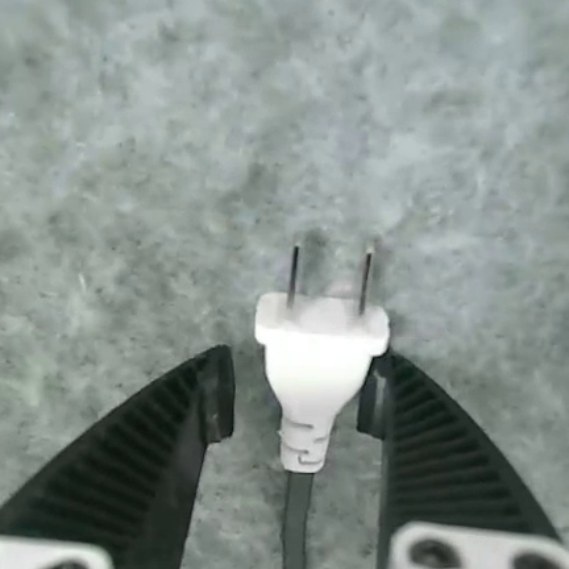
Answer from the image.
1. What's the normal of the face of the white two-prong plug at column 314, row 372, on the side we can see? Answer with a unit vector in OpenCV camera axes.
(0.03, 0.45, -0.89)
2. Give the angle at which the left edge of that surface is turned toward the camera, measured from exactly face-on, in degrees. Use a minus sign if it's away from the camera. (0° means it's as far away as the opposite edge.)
5
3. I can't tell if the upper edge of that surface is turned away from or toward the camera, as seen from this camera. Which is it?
toward the camera
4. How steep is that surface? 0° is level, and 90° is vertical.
3 deg
